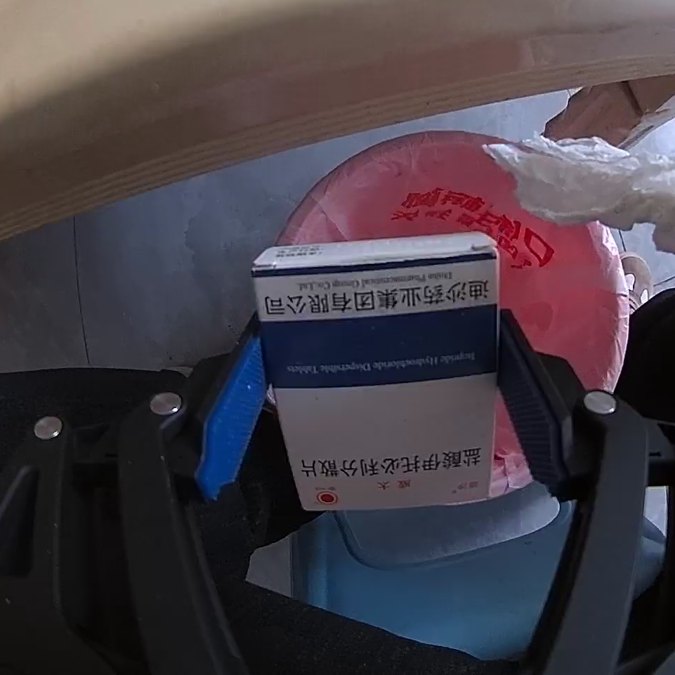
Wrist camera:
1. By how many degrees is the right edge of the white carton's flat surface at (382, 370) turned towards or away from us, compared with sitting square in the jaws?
Away by 2°.
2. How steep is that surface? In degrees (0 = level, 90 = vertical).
23°.
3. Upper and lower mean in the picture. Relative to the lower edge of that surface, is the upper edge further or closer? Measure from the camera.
Closer.
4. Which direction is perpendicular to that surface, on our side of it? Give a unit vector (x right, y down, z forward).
(-0.06, 0.42, -0.91)
